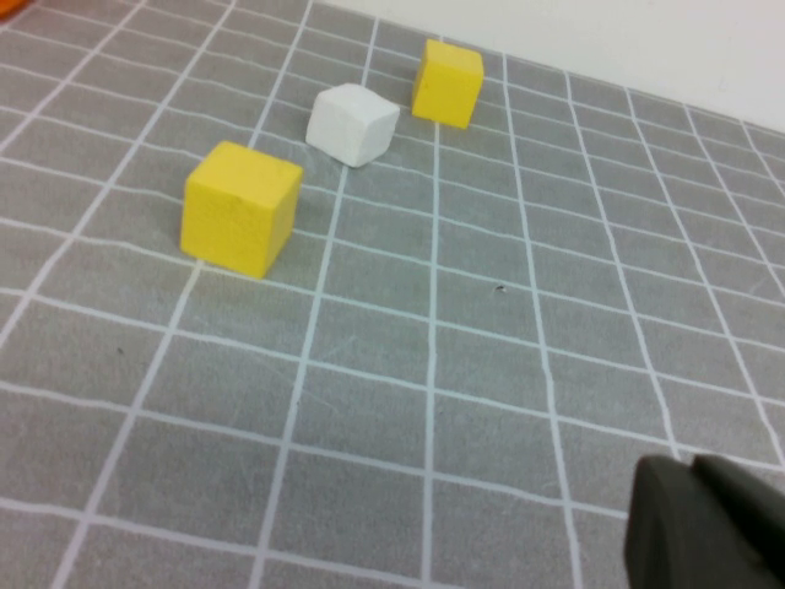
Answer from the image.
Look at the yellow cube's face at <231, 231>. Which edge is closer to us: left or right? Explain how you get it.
Normal (right, down, forward): x=-0.22, y=0.59, z=-0.78
Result: Right.

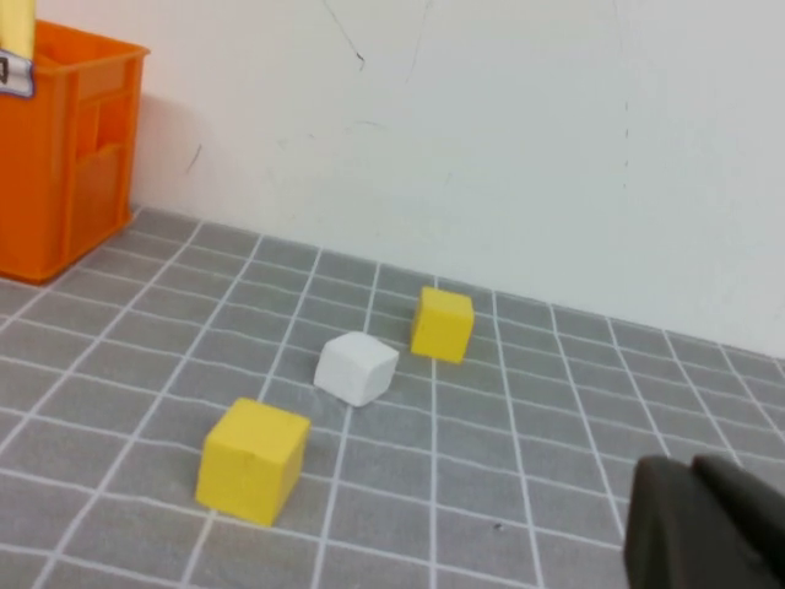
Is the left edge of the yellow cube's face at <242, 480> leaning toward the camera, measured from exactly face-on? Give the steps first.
Normal (right, down, forward): x=-0.22, y=0.38, z=-0.90
Result: No.

